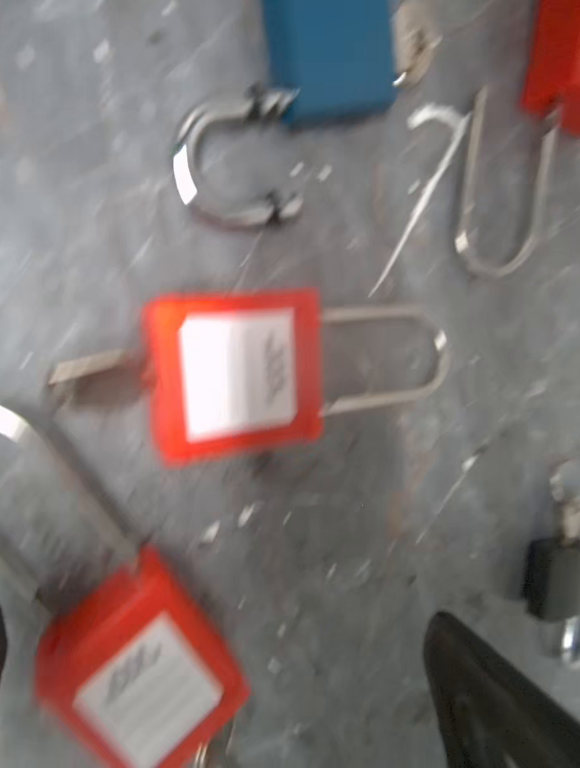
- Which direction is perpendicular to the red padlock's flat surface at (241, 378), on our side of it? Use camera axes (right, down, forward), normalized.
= [0.48, 0.12, -0.87]
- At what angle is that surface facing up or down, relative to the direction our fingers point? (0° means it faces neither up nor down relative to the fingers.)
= up by 20°
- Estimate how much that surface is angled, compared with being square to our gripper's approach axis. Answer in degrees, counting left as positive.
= -19
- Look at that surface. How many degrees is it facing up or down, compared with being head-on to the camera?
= down by 7°
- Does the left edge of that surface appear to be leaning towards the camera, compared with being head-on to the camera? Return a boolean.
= true
